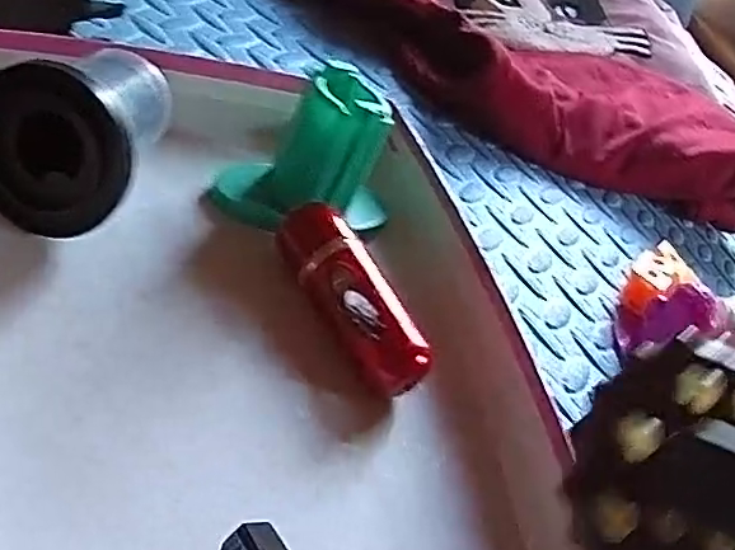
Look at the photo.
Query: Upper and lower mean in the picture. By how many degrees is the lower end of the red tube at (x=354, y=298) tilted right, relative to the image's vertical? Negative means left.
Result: 33
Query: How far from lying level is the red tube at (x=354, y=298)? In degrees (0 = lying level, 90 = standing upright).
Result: 4 deg.
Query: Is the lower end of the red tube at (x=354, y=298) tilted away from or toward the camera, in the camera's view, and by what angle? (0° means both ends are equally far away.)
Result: 23 deg toward.
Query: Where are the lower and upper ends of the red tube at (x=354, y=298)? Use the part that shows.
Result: (x=410, y=388) and (x=294, y=210)
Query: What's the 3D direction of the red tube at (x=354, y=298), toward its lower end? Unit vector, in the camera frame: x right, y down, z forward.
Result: [0.53, 0.75, -0.40]
